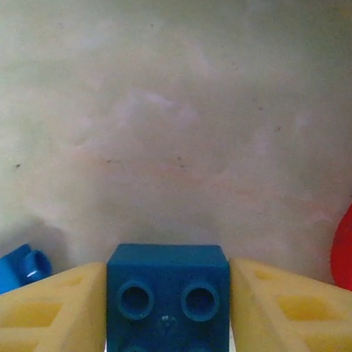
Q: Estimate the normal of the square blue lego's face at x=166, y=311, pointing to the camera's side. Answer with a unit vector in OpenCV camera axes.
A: [0.00, 0.06, -1.00]
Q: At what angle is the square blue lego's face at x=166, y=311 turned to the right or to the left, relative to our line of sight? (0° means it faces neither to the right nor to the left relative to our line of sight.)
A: to the left by 1°
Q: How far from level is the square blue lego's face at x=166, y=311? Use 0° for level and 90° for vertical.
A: 1°
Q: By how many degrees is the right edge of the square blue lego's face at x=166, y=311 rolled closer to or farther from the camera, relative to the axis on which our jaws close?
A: closer to the camera by 1°
